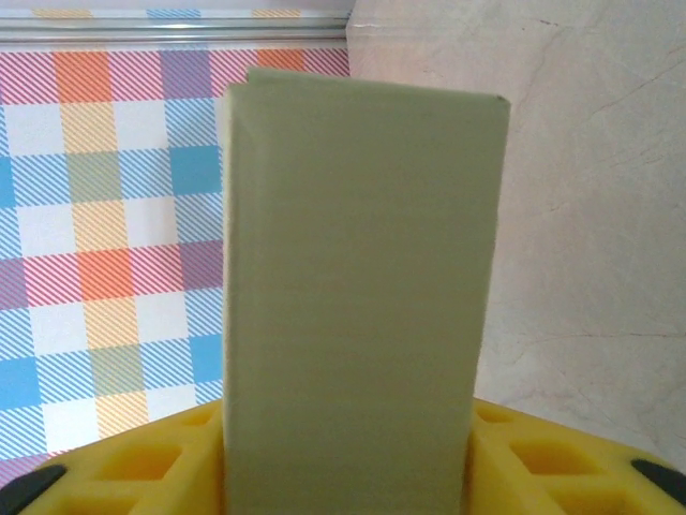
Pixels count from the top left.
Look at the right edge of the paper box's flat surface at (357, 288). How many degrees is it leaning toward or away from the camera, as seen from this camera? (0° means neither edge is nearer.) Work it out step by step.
Normal (right, down, forward): (0.06, 0.18, -0.98)
Result: Away by 5 degrees
